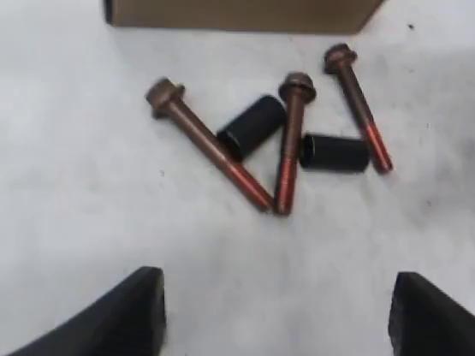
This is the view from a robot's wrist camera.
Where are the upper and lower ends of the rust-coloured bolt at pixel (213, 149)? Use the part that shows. (153, 85) and (269, 209)
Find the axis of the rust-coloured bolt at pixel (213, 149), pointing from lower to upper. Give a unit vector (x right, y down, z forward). x=-0.68, y=-0.73, z=-0.03
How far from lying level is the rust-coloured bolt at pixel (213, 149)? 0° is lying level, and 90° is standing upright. 6°.
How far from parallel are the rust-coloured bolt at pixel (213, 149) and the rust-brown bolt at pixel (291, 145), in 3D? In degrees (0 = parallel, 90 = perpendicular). 56°.
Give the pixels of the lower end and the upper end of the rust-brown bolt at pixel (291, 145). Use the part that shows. (282, 215) and (300, 72)
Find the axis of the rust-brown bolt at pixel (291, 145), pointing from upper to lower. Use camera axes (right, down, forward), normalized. x=-0.16, y=0.92, z=-0.36
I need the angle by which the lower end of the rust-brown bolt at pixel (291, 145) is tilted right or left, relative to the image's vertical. 7° left.
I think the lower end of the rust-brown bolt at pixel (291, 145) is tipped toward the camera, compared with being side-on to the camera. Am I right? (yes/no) Yes.
